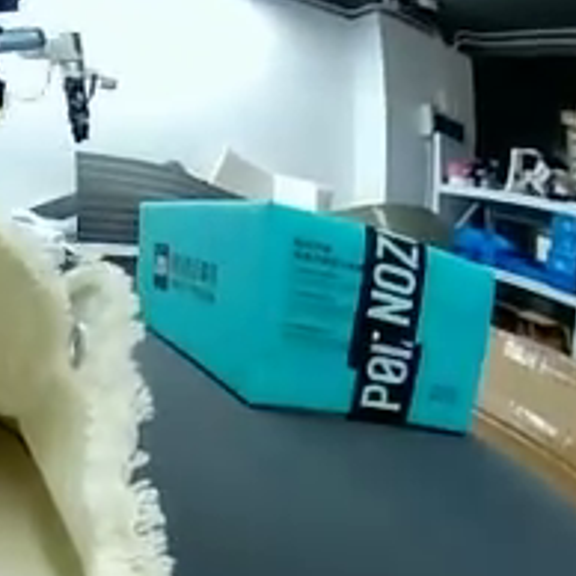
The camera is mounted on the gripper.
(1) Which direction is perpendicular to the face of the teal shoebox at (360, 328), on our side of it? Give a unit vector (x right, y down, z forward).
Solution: (0.44, 0.16, -0.88)
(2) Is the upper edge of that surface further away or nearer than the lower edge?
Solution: Nearer.
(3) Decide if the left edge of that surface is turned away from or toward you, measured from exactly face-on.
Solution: Toward.
